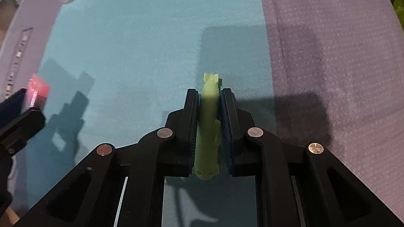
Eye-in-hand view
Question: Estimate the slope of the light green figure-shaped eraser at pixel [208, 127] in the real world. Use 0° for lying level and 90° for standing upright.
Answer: 3 degrees.

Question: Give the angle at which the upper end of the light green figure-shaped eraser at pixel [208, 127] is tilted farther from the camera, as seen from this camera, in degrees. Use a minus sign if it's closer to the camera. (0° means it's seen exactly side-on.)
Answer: 6

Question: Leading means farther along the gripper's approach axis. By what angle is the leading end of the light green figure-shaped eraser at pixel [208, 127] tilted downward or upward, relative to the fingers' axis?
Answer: Upward by 45 degrees.

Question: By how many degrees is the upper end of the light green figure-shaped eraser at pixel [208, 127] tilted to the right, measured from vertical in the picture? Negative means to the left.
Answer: 3

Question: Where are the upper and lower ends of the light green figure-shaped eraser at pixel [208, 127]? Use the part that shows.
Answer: [211, 73] and [205, 179]

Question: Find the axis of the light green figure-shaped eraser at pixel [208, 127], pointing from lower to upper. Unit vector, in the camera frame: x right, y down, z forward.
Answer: [0.06, -0.98, 0.17]

